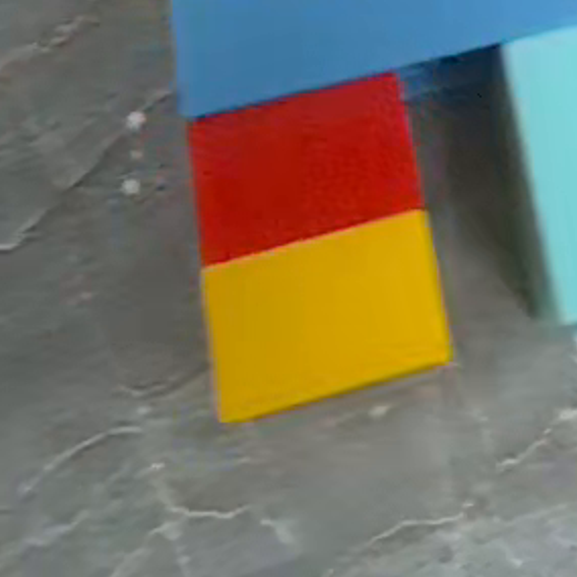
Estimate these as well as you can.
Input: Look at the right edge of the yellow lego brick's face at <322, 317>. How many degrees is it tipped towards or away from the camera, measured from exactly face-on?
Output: towards by 2°
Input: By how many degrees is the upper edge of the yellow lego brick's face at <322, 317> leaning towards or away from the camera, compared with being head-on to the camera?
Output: away by 1°
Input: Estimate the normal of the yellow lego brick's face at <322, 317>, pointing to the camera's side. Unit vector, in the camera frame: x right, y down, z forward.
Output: x=-0.05, y=-0.04, z=-1.00
